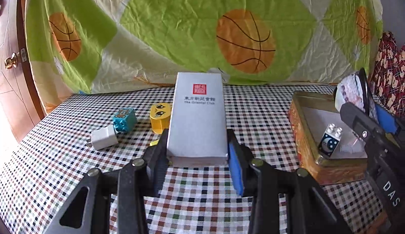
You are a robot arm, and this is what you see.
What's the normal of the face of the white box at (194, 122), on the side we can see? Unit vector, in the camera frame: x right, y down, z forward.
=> x=0.05, y=-0.50, z=-0.87
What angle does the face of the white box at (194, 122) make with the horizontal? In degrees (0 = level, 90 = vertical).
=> 26°
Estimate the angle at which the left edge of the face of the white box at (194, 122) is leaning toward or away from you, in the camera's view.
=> 0°
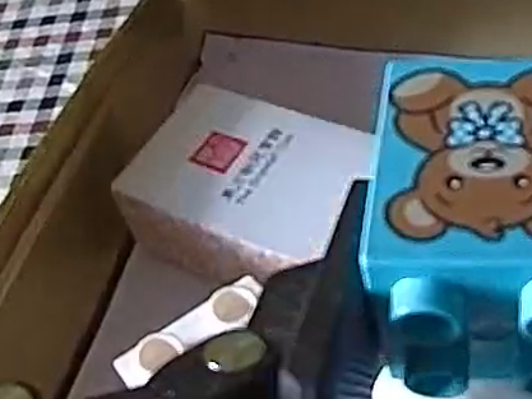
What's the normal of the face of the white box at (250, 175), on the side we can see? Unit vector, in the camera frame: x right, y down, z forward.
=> x=-0.21, y=-0.62, z=-0.75
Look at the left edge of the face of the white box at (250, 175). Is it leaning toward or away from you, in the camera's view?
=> away from me
